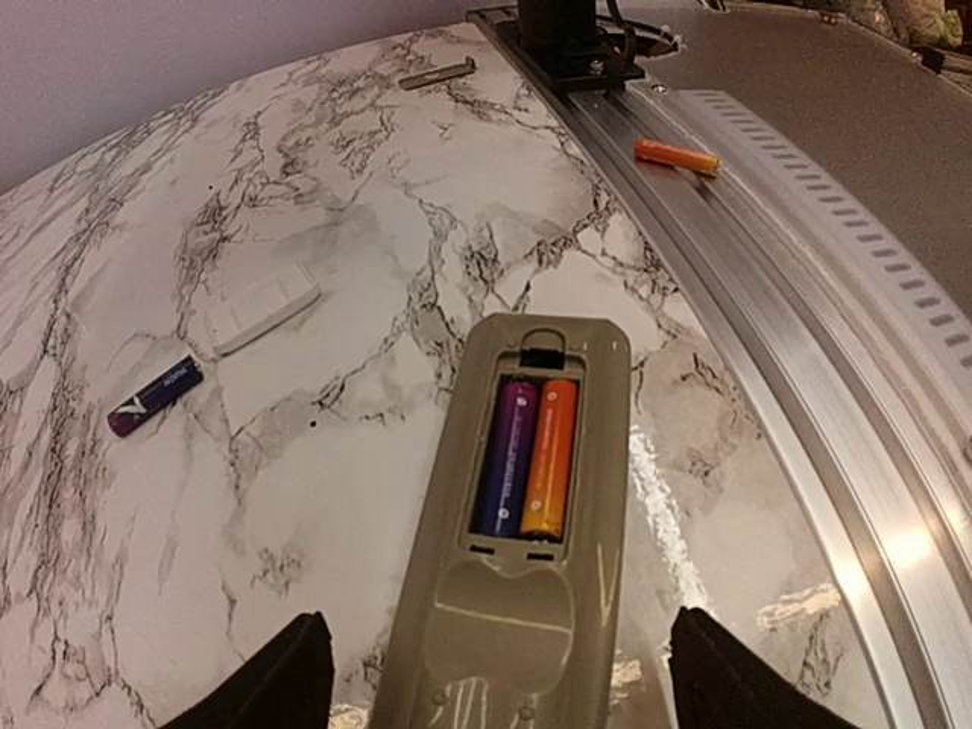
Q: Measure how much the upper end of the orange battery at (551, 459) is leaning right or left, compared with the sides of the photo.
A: Right by 7°
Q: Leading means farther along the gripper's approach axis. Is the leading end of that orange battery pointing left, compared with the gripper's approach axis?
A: No
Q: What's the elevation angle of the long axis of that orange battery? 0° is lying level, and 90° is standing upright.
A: 0°
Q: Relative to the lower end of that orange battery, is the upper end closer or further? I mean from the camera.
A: Further
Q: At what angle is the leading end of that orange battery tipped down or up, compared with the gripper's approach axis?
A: Up by 29°
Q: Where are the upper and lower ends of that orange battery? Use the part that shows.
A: (561, 379) and (541, 538)
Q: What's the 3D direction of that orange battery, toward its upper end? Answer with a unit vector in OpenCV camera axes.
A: [0.18, -0.78, 0.60]
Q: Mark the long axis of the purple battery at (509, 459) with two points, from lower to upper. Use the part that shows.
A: (494, 536) and (524, 382)
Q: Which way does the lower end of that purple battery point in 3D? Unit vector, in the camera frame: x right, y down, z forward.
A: [-0.19, 0.78, -0.60]
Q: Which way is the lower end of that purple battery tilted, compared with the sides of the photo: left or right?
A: Left
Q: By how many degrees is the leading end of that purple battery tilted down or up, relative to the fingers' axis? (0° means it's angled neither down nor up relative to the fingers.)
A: Up by 29°
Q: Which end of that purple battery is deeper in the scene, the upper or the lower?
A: Upper
